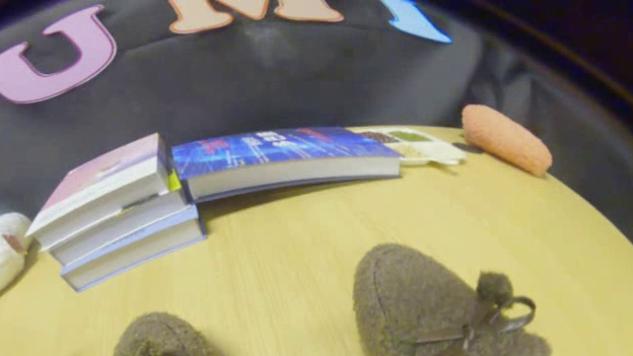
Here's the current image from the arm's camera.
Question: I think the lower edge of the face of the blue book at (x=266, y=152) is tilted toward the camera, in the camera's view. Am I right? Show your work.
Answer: Normal (right, down, forward): [0.03, -0.91, -0.41]
Result: Yes

